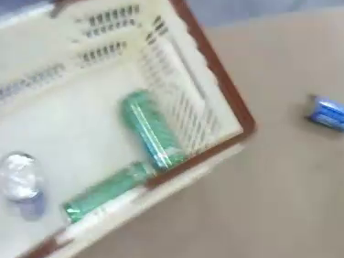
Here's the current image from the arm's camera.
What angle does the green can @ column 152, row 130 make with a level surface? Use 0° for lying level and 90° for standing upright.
2°
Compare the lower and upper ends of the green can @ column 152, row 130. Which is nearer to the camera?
lower
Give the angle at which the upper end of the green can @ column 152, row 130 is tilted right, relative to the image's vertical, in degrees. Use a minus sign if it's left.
-32
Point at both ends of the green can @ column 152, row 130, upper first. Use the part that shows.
column 130, row 94 and column 176, row 166
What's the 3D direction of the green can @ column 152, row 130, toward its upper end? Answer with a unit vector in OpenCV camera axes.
x=-0.54, y=-0.82, z=0.21
